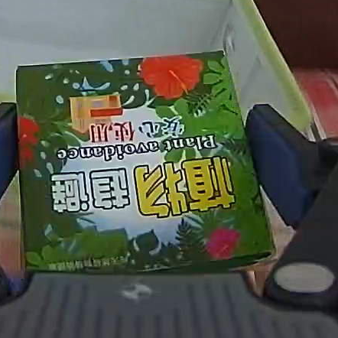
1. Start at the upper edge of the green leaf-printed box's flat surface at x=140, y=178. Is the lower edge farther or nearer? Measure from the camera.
Nearer.
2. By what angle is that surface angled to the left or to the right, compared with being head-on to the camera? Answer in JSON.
{"direction": "right", "degrees": 3}
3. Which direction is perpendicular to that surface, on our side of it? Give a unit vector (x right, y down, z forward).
[0.09, -0.33, -0.94]
